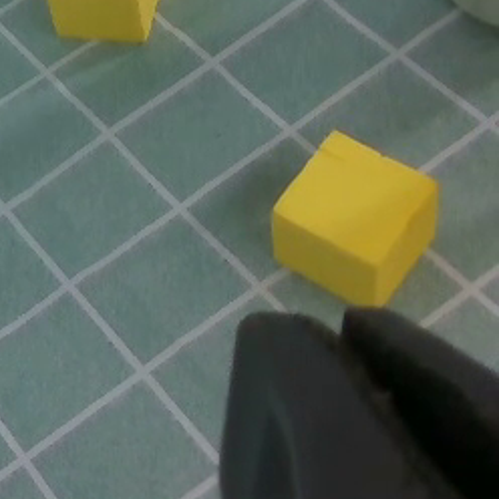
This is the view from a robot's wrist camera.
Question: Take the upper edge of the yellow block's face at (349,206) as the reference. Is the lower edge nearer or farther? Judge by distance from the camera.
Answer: Nearer.

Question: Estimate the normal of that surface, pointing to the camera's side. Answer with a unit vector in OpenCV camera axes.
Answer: x=-0.06, y=-0.46, z=-0.89

